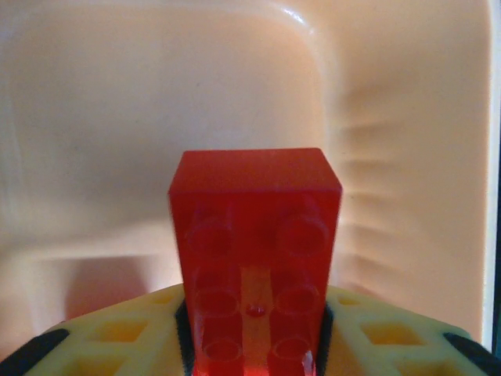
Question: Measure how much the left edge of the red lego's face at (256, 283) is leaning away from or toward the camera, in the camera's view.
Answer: Toward the camera by 3°.

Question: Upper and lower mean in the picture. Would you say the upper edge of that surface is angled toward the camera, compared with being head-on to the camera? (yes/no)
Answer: Yes.

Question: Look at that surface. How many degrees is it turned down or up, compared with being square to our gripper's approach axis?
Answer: Up by 1°.

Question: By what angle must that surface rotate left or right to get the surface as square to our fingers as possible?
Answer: Turn it left by 3°.

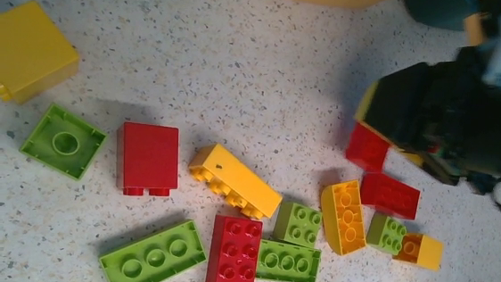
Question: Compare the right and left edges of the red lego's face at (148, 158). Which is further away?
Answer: The right edge.

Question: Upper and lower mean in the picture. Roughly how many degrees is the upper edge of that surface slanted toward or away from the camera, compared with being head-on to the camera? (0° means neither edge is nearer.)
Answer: Away from the camera by 5°.

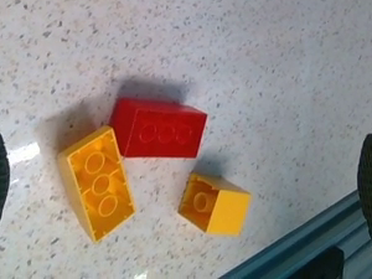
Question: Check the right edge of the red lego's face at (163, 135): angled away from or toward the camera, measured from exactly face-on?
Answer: Away from the camera.

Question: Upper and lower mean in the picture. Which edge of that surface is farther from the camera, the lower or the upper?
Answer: The lower edge.

